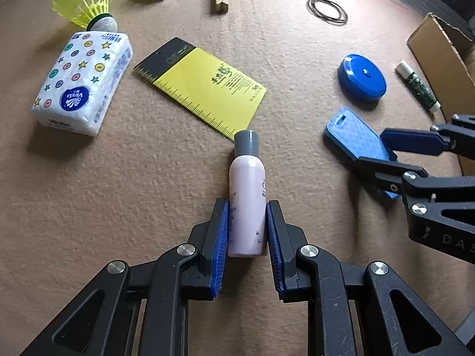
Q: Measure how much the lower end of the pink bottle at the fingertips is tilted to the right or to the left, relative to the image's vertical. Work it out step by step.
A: Ends: lower (248, 257); upper (247, 129)
Result: 1 degree to the right
